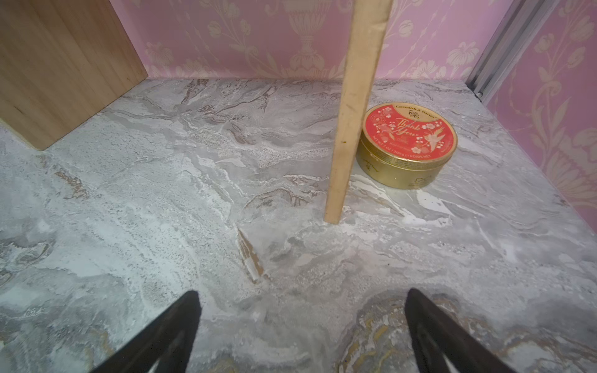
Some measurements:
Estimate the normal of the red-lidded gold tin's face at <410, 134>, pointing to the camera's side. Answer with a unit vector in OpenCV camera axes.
[-0.02, -0.63, -0.78]
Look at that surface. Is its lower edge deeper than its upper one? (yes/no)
No
